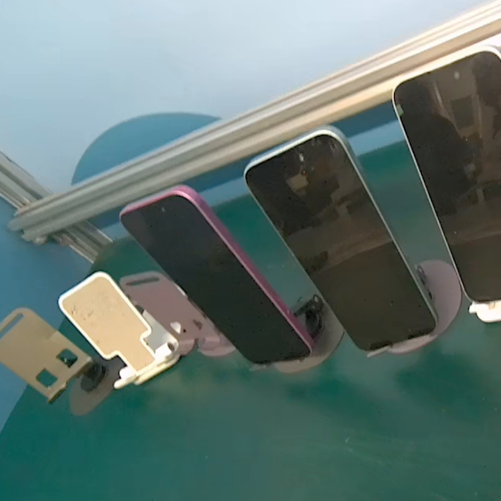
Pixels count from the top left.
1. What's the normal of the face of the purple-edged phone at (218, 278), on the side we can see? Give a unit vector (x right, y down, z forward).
[-0.43, 0.61, -0.66]
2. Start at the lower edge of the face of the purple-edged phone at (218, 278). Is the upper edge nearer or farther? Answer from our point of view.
nearer
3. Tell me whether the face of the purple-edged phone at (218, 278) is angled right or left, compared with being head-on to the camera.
left
